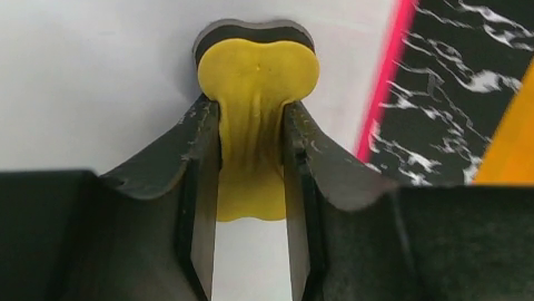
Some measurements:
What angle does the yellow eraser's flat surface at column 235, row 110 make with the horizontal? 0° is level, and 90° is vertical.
48 degrees
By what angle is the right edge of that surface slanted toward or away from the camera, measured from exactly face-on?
5 degrees away from the camera
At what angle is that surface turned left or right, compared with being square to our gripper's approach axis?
8 degrees right
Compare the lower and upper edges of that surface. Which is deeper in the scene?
The lower edge
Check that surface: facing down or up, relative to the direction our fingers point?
Up
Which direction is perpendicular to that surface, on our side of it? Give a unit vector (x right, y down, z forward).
x=0.13, y=0.60, z=-0.79
